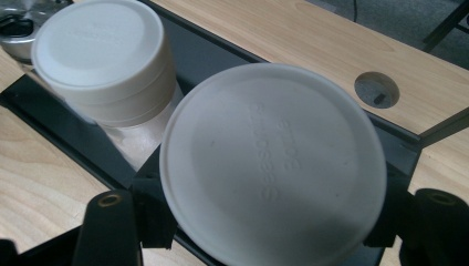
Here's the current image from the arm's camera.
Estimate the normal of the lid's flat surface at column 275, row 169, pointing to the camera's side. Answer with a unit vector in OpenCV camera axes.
[-0.01, -0.45, -0.89]
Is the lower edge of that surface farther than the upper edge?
no
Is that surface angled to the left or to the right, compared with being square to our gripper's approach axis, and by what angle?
1° to the left
